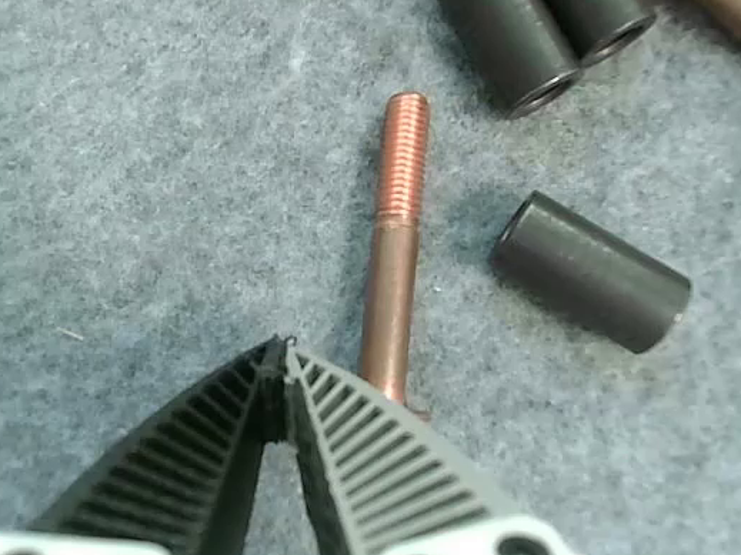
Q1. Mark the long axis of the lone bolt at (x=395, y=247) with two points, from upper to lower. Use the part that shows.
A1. (x=409, y=92) and (x=381, y=399)

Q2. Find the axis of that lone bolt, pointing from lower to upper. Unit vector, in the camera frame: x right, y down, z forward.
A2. [0.10, -0.98, 0.15]

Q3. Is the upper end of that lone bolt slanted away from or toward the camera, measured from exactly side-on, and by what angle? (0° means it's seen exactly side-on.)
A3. Away from the camera by 12°.

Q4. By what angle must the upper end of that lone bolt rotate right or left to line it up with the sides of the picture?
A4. Turn it left by 5°.

